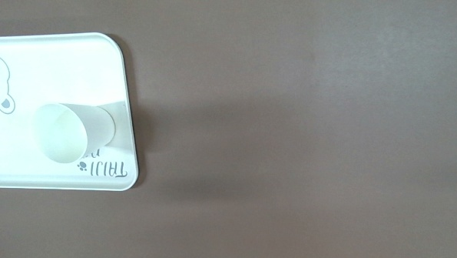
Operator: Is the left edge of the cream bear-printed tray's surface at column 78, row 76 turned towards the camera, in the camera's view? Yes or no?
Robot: no
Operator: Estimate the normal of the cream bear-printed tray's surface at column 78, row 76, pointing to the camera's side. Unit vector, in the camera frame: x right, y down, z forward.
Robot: (-0.20, 0.14, -0.97)
